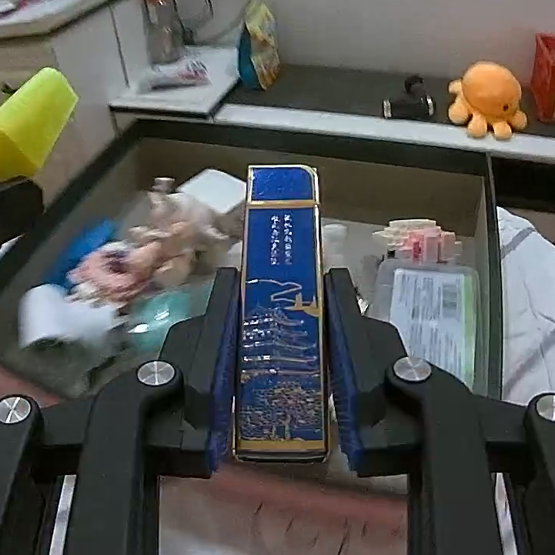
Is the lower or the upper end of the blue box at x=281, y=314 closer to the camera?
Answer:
lower
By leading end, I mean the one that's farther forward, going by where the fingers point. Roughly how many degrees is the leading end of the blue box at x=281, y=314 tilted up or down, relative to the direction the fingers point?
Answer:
up by 34 degrees
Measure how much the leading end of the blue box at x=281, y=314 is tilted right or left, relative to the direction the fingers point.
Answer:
right by 3 degrees
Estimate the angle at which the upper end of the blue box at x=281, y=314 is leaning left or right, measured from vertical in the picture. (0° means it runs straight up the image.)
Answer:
right by 2 degrees
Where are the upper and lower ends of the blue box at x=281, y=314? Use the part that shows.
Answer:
x=287, y=165 and x=275, y=462
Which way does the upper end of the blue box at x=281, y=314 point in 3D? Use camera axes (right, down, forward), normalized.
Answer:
x=0.04, y=-0.88, z=0.47
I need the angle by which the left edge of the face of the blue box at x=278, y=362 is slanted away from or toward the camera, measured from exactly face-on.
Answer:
away by 2 degrees
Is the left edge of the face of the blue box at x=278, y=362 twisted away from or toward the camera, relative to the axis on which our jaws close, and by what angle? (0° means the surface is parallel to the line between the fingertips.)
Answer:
away by 2 degrees
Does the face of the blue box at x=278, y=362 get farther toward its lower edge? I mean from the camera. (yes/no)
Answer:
no
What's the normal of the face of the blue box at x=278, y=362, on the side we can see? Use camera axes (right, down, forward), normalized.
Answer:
x=-0.04, y=-0.44, z=-0.90
